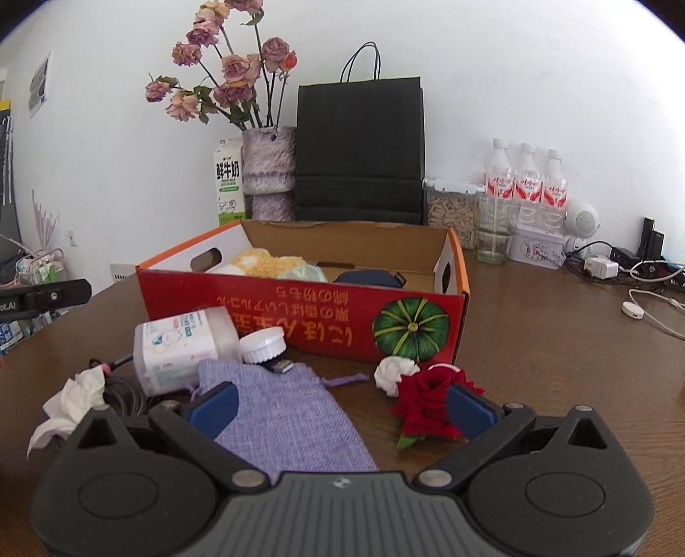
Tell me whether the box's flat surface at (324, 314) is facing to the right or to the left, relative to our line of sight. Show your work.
Normal (right, down, forward): (-0.26, 0.40, -0.88)
Result: Left
